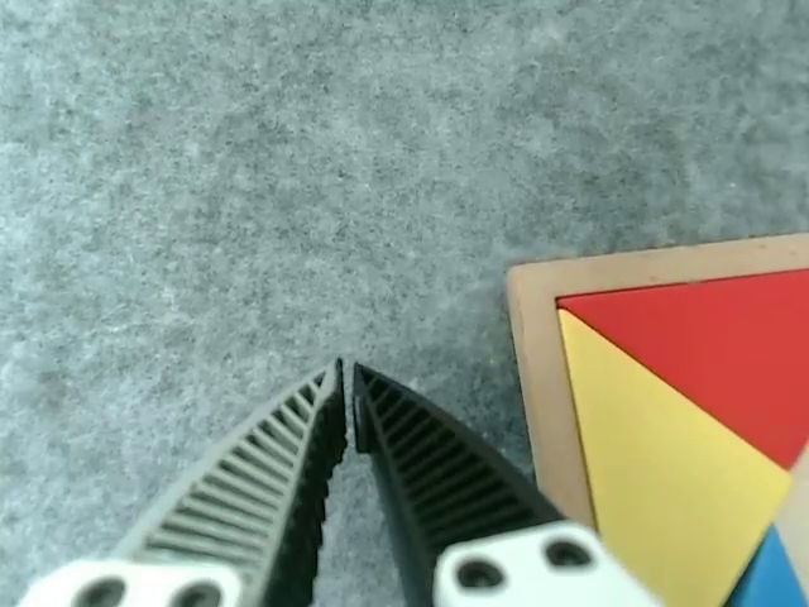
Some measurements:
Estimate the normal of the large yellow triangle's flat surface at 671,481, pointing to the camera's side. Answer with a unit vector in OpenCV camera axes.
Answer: x=0.09, y=-0.13, z=-0.99
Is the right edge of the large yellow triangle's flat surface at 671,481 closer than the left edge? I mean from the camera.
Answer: No
